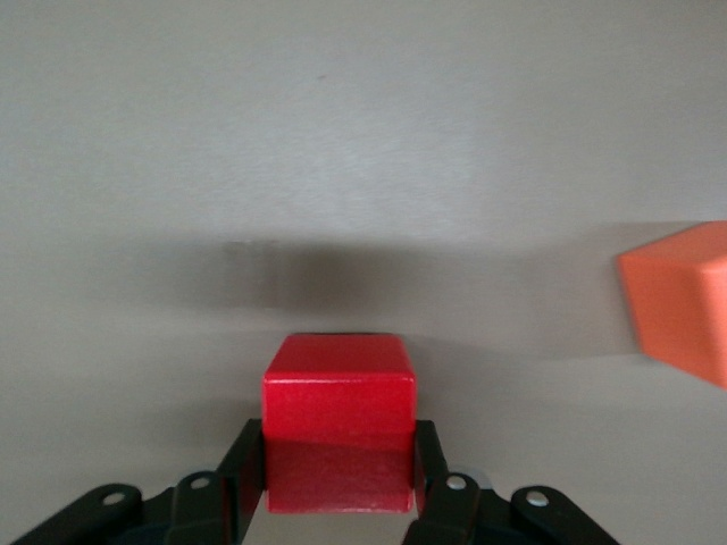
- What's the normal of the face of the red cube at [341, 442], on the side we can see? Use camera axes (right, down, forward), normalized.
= x=0.02, y=0.11, z=-0.99
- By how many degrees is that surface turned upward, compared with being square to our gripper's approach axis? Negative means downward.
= -2
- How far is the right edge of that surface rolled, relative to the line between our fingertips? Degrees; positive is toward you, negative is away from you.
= -2
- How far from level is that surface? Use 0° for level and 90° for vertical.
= 2°
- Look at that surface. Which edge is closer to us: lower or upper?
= the upper edge
